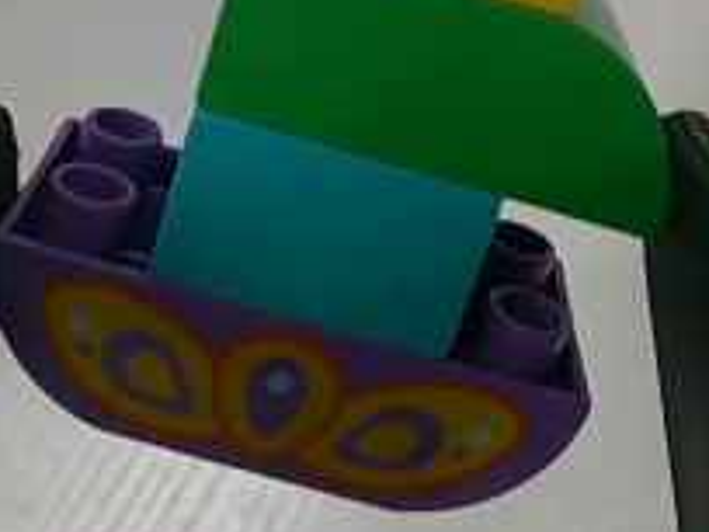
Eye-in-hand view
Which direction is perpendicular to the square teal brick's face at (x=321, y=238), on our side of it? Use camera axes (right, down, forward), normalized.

[-0.07, 0.51, -0.86]

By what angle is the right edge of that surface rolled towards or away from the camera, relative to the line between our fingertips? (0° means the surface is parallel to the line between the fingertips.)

Towards by 4°

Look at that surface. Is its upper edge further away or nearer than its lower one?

Nearer

